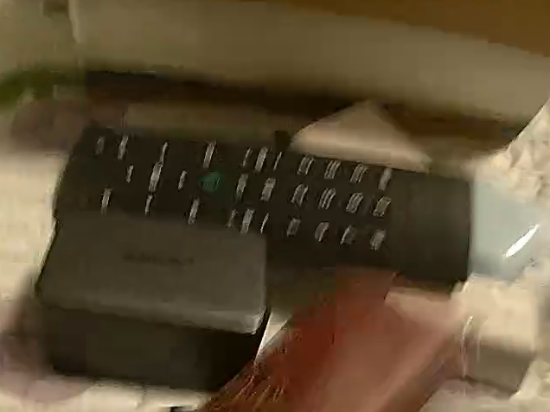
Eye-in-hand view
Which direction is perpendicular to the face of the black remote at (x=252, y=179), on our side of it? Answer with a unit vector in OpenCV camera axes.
[-0.06, -0.40, -0.92]
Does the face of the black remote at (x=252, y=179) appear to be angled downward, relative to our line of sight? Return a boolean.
False
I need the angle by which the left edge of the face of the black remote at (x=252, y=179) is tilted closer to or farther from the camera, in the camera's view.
Farther from the camera by 6°
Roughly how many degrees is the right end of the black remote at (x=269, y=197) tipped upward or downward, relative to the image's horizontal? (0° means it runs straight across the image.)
Downward by 12°
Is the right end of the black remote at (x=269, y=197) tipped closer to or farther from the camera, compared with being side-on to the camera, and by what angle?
Closer to the camera by 11°
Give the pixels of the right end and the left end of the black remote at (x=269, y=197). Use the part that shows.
(x=474, y=247) and (x=63, y=156)
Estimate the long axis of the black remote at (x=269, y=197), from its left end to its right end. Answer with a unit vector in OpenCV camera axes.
[0.96, 0.22, -0.15]
